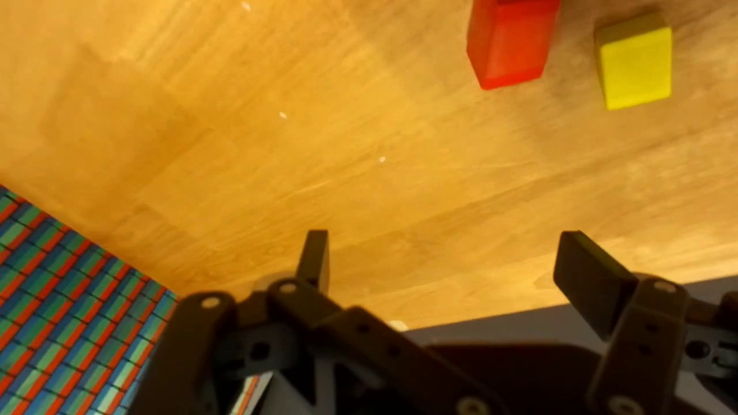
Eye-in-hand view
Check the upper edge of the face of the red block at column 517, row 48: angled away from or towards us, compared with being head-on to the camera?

towards

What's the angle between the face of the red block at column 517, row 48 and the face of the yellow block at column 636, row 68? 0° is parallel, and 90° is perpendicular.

27 degrees

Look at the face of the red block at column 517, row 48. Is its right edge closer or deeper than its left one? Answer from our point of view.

deeper

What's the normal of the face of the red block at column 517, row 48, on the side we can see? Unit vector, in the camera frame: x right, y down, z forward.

(0.25, 0.69, -0.68)

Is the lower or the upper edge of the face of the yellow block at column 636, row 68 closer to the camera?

upper

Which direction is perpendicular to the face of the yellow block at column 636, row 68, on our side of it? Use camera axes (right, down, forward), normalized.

(-0.21, 0.67, -0.71)

